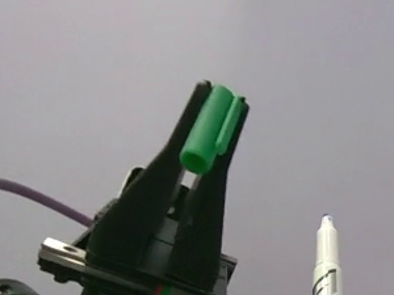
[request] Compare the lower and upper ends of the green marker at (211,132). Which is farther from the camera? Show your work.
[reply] Ends: upper (233,92); lower (190,172)
Axis, lower to upper (right, down, forward): [0.37, -0.64, 0.68]
Result: Upper
